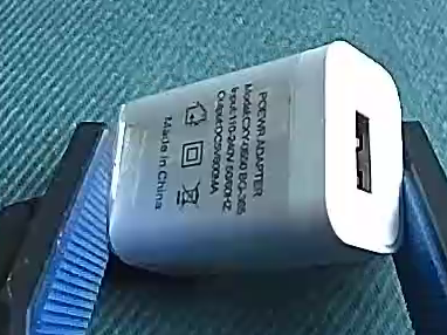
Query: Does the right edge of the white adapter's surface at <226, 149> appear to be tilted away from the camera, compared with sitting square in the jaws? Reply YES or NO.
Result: NO
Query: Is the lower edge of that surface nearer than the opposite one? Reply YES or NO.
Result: YES
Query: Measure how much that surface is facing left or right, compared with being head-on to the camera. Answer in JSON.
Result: {"direction": "left", "degrees": 41}
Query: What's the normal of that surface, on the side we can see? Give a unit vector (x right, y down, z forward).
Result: x=-0.63, y=-0.30, z=-0.72
